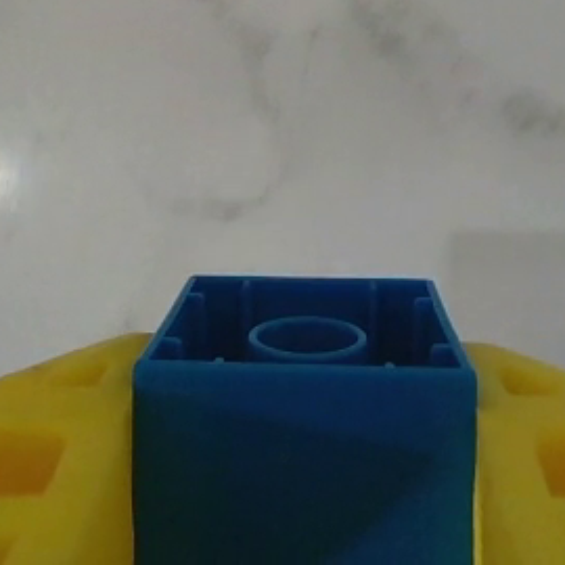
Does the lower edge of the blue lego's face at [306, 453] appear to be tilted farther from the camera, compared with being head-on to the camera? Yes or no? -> yes
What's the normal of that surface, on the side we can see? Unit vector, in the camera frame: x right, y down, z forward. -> (-0.02, 0.26, -0.96)
